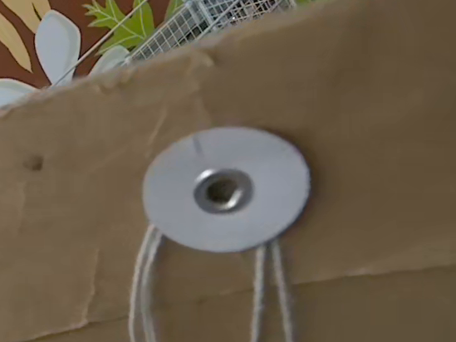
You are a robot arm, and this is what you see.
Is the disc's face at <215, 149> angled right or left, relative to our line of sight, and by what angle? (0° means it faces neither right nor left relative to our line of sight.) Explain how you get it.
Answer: Normal (right, down, forward): (0.12, 0.60, -0.79)
Result: 7° right
